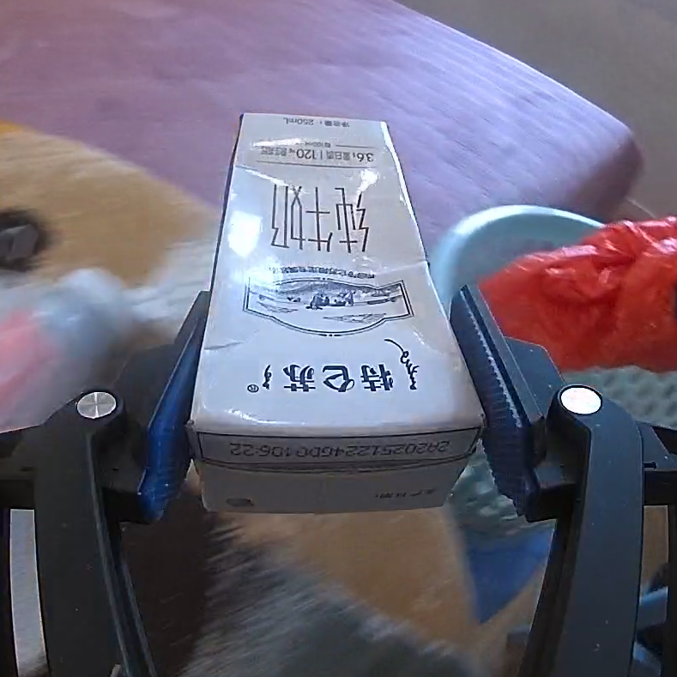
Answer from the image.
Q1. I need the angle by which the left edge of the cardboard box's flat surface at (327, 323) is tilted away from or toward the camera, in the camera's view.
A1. 5 deg toward.

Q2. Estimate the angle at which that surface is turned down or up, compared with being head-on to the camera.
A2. 41 deg up.

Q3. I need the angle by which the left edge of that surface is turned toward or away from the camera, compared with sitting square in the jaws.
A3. 4 deg toward.

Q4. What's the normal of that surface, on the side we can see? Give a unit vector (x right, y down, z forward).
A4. x=0.08, y=-0.63, z=-0.77

